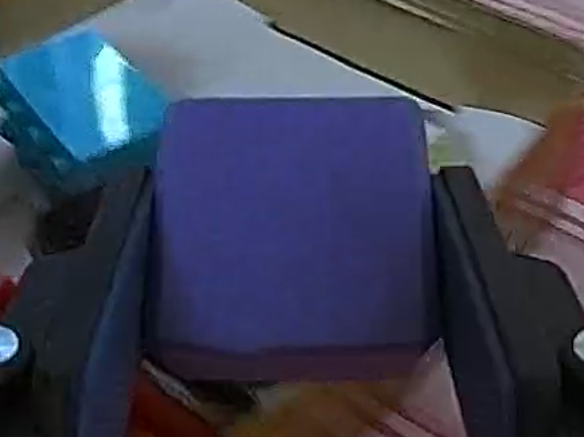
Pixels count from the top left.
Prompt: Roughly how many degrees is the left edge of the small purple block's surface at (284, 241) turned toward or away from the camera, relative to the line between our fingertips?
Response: Away from the camera by 3 degrees

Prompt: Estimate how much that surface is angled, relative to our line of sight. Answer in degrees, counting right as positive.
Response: -3

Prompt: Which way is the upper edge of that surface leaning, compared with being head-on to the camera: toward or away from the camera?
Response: Away from the camera

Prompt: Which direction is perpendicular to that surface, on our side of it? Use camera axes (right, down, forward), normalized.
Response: x=-0.04, y=-0.39, z=-0.92

